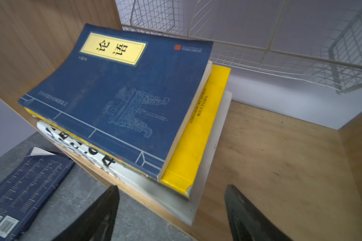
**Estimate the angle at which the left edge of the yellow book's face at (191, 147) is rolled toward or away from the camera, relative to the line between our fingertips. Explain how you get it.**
Normal (right, down, forward): (-0.02, -0.58, -0.82)
Line between the fingertips: (1.00, 0.00, 0.08)
Result: 5° away

